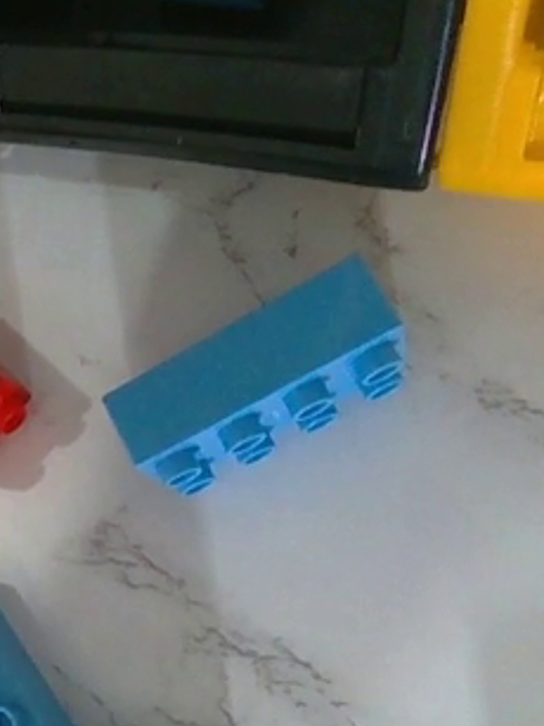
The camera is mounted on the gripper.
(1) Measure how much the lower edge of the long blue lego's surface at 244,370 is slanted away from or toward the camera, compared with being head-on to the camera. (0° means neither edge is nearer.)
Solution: 16° toward the camera
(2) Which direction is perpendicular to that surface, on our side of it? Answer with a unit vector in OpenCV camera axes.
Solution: [-0.17, -0.28, -0.95]
